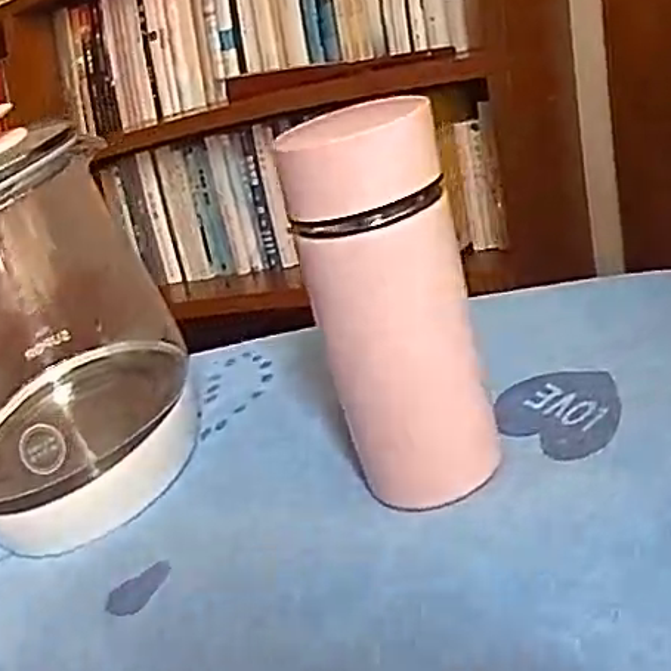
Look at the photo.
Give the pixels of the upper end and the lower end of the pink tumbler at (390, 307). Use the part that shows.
(356, 104) and (438, 508)
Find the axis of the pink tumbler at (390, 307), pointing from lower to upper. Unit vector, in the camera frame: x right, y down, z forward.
(-0.24, -0.89, -0.38)
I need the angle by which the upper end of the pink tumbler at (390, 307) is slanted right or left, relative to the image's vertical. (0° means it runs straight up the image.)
12° left
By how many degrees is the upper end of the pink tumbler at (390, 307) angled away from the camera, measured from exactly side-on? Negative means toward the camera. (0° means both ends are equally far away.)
-23
